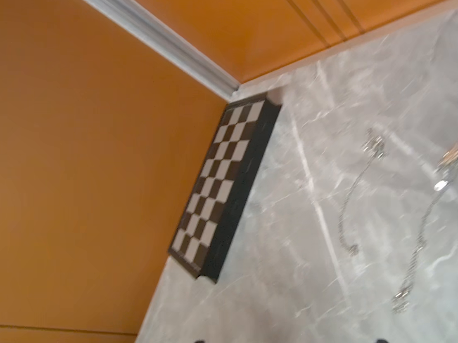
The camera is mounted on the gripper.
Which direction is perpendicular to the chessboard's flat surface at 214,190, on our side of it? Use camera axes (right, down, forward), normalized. (-0.81, -0.40, -0.43)
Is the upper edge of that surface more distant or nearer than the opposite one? more distant
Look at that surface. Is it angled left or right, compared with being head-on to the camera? left
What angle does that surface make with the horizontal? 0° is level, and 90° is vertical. 0°
